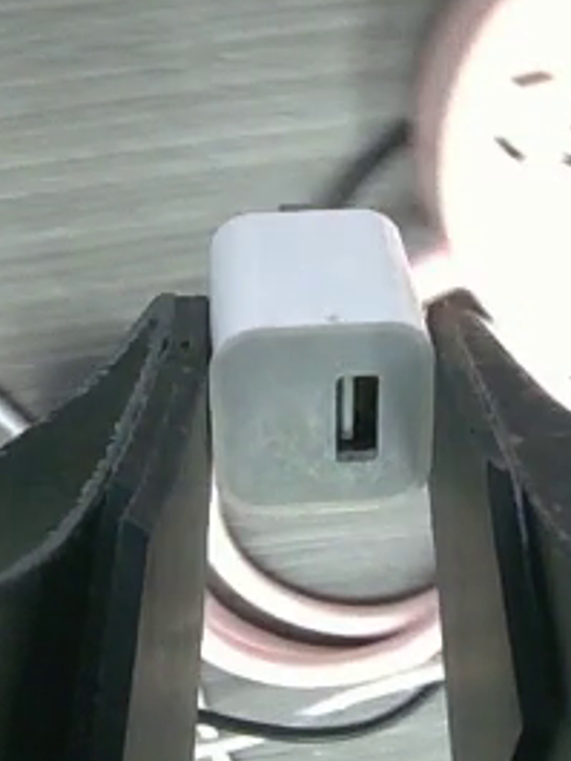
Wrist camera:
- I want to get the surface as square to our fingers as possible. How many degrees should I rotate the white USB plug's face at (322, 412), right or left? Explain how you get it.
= Normal (right, down, forward): (0.04, 0.51, -0.86)
Fingers: (0.02, -0.87, 0.50)
Result: Turn it 5 degrees left
